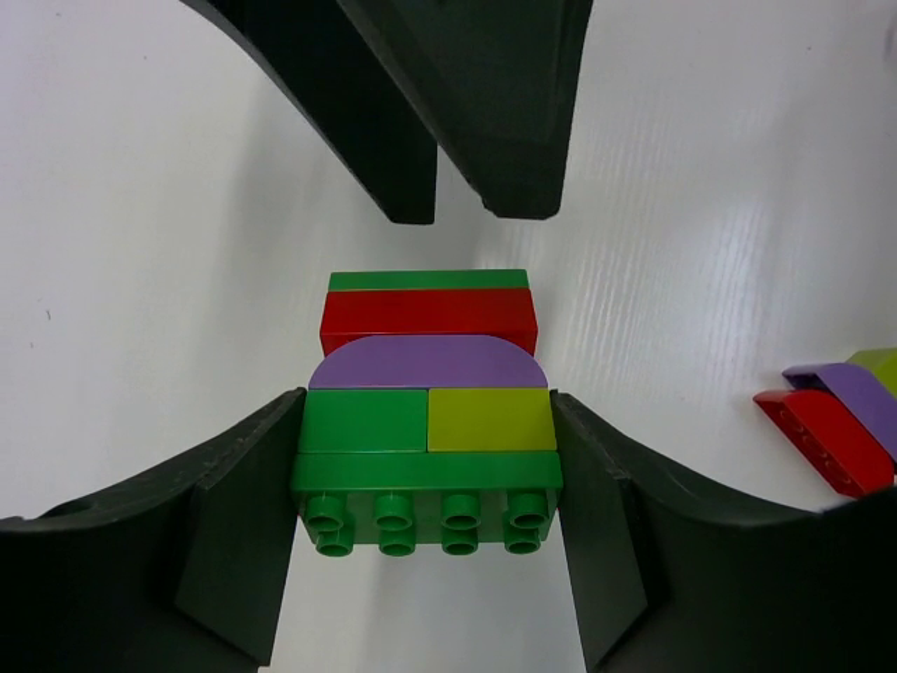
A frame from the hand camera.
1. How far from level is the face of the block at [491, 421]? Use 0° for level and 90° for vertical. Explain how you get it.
Normal (right, down, forward): x=-0.01, y=-0.64, z=-0.77
Up: x=-0.10, y=-0.10, z=-0.99
Result: 35°
